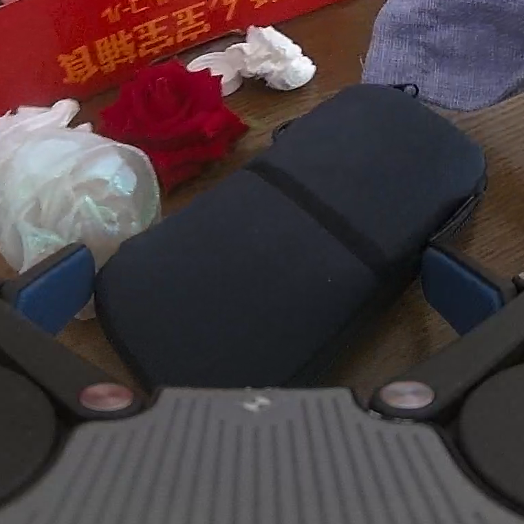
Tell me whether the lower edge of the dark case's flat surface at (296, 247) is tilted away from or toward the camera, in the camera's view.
toward the camera
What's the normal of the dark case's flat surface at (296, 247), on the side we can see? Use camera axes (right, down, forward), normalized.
(0.00, -0.50, -0.86)
